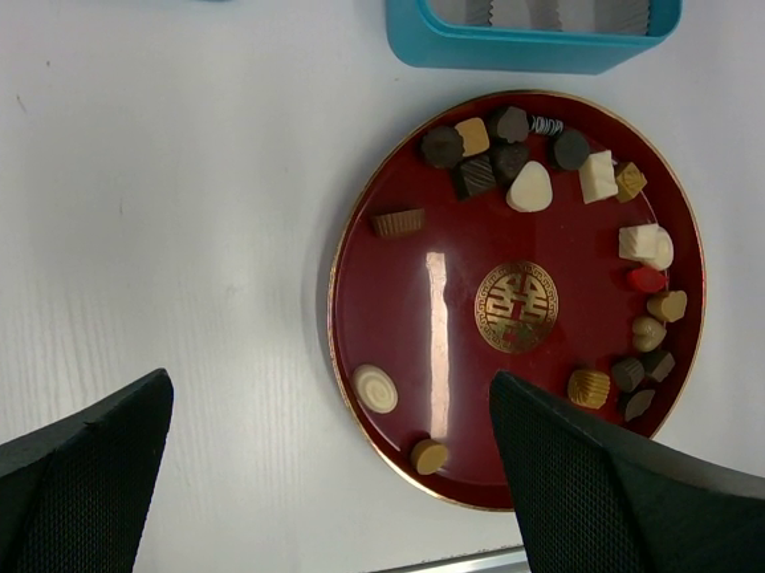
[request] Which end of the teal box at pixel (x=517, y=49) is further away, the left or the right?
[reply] the right end
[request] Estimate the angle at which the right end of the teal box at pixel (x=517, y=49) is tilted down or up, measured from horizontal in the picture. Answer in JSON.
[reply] {"direction": "down", "degrees": 2}
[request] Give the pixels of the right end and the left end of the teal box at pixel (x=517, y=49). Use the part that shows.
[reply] (x=669, y=55) and (x=384, y=44)
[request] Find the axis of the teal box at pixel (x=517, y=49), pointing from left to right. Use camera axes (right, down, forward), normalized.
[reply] x=0.97, y=-0.05, z=0.25
